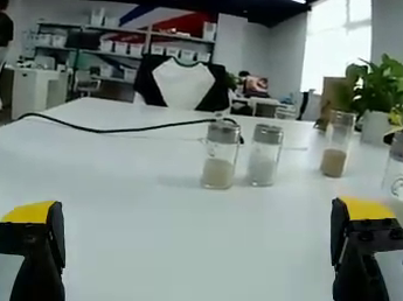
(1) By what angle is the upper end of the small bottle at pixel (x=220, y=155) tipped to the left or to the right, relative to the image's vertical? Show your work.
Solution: Ends: upper (x=225, y=120); lower (x=215, y=189)
Result: 8 degrees right
